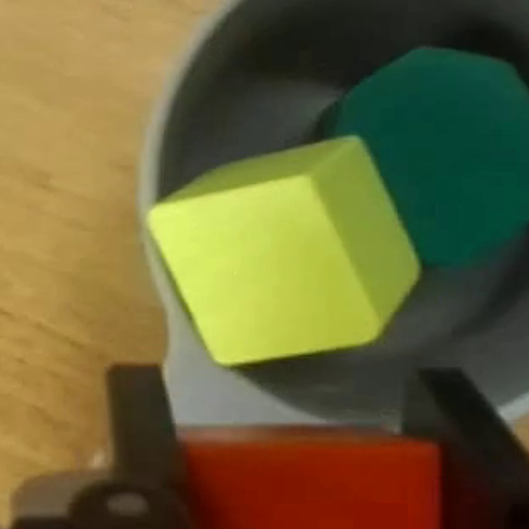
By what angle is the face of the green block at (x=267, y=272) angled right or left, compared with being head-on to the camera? left by 15°
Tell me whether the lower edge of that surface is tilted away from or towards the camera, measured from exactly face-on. away from the camera
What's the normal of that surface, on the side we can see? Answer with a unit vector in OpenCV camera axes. (-0.26, 0.20, -0.94)
